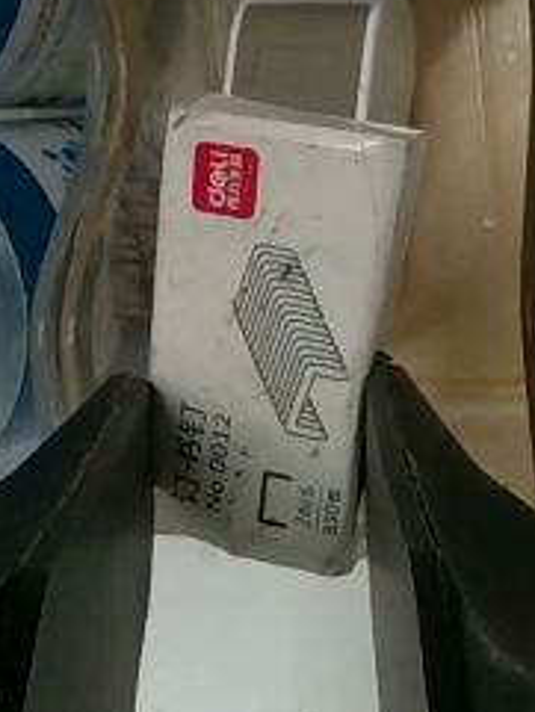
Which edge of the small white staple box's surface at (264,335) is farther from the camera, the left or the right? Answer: The left edge.
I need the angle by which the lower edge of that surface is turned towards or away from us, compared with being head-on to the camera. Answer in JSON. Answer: {"direction": "away", "degrees": 11}
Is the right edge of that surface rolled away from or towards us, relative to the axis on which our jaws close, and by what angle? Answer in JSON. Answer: {"direction": "towards", "degrees": 18}
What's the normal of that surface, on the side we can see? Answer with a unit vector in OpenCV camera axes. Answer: x=-0.34, y=0.19, z=-0.92
